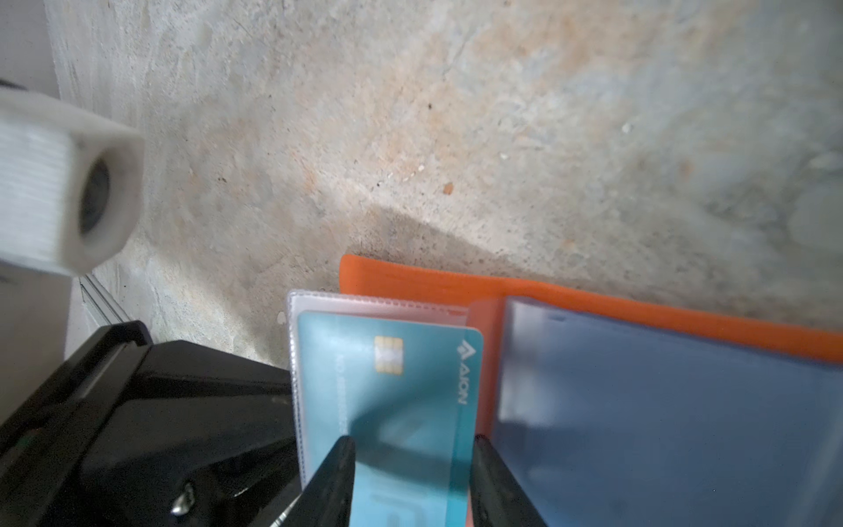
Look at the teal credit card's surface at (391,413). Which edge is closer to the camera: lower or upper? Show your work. Normal (right, down, forward): (-0.14, 0.21, -0.97)
Result: the upper edge
